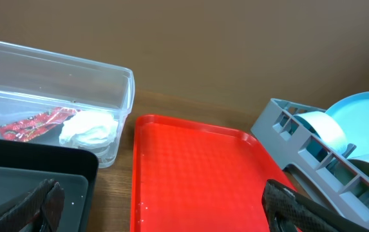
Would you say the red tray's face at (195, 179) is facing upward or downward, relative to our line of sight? upward
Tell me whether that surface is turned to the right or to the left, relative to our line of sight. to the right
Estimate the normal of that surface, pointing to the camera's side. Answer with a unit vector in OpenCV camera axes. [0.30, -0.84, -0.46]
